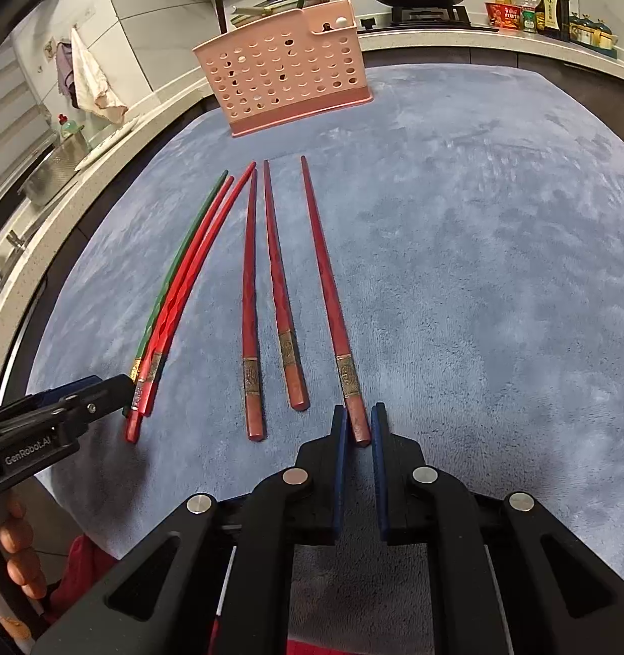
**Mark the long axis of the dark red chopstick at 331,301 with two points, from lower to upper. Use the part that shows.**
363,446 and 303,156

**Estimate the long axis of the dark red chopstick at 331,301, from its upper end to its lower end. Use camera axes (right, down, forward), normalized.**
x=0.13, y=0.81, z=-0.57

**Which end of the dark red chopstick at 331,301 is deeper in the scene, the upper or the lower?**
The upper end.

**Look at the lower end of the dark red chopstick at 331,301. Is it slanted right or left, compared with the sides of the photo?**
Right.

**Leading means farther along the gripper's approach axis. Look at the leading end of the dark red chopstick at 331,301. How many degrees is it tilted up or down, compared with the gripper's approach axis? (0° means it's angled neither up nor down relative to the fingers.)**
43 degrees up.

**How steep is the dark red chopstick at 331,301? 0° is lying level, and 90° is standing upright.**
1 degree.

